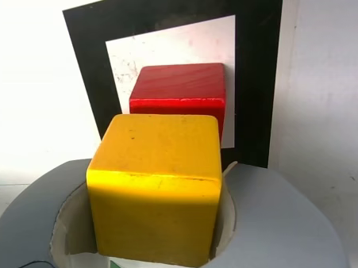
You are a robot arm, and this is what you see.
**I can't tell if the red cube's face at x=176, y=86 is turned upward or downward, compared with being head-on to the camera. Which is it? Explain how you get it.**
Normal (right, down, forward): (0.00, -0.86, -0.50)
Result: up

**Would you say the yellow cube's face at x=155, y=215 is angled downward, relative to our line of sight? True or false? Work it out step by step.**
Normal (right, down, forward): (-0.07, 0.44, -0.90)
Result: true

